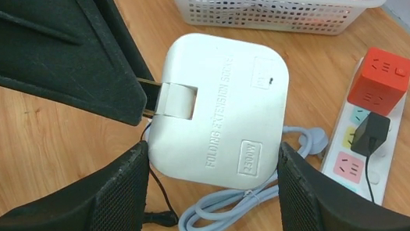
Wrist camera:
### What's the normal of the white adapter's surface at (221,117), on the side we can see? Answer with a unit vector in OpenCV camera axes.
(0.00, -0.26, -0.97)

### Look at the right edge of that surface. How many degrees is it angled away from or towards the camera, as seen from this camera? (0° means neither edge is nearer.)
Away from the camera by 3 deg

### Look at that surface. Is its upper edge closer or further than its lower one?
Further

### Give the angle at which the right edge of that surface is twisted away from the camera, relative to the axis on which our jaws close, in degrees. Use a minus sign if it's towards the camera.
4

